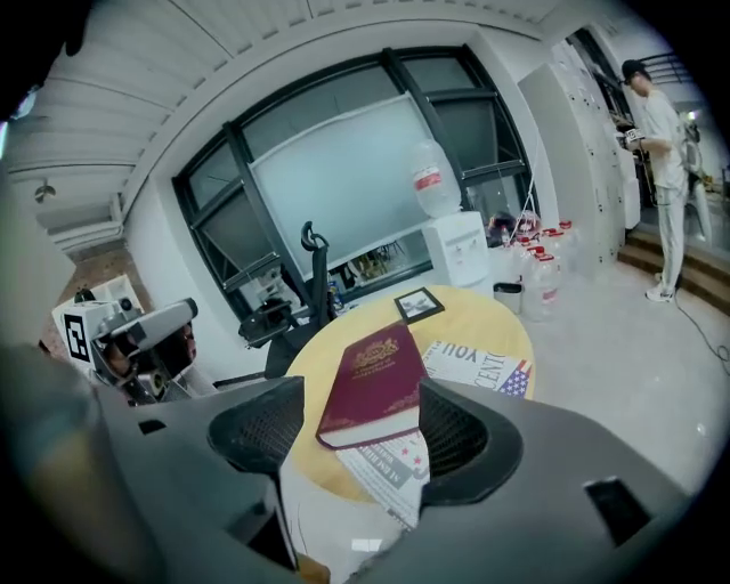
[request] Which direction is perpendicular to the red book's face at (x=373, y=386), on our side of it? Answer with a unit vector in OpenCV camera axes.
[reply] (-0.52, -0.83, -0.18)
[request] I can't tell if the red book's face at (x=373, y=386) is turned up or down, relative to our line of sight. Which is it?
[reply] Up.
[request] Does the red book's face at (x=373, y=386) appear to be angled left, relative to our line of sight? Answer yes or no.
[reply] Yes.
